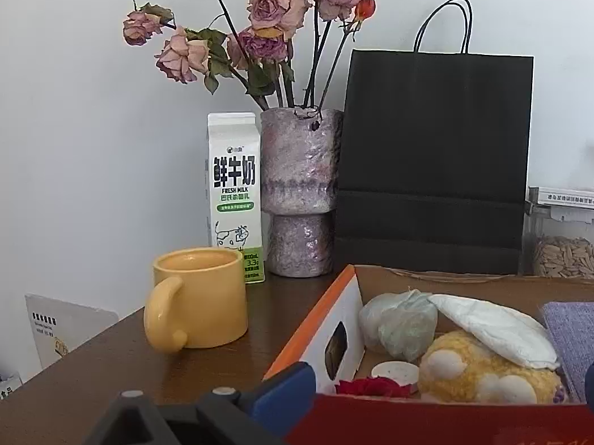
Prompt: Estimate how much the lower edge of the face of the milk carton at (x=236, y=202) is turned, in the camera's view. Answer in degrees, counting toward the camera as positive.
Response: -5

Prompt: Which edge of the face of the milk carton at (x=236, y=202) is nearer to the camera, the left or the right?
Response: Left

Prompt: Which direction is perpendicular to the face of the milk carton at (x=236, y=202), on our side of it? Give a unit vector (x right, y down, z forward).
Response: [0.30, 0.13, -0.95]

